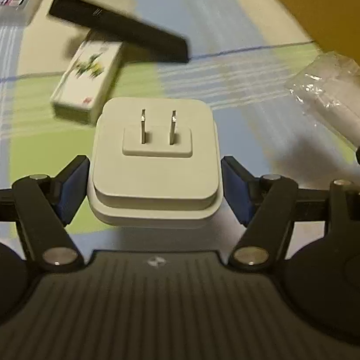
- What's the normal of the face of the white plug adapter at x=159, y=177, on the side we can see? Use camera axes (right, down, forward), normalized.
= x=0.09, y=-0.53, z=-0.84
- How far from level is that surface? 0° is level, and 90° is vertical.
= 5°
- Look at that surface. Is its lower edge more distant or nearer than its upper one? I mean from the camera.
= Nearer
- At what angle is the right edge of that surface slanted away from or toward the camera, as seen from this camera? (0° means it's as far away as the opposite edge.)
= 3° away
